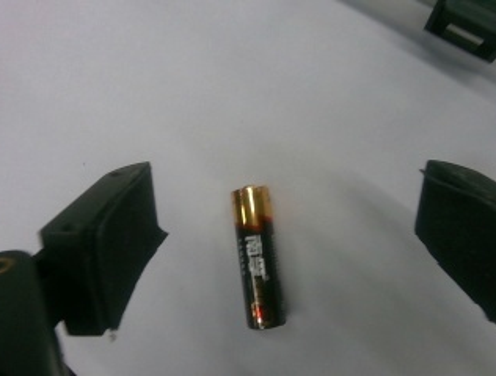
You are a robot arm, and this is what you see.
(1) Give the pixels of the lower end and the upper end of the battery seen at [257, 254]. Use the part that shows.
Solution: [265, 328] and [250, 185]
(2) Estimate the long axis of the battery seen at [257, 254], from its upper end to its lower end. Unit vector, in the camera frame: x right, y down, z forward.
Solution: [0.11, 0.99, -0.09]
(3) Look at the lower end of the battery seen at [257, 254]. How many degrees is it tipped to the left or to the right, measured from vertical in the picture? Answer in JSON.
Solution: {"direction": "right", "degrees": 6}
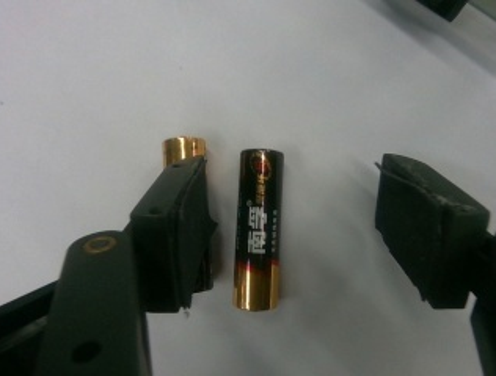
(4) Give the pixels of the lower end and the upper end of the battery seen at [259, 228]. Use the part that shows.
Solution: [255, 311] and [262, 149]
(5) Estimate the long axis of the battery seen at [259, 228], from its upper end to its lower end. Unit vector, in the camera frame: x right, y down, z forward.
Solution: [-0.04, 1.00, -0.02]
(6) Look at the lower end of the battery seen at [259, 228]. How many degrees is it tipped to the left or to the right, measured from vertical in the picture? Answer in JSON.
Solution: {"direction": "left", "degrees": 2}
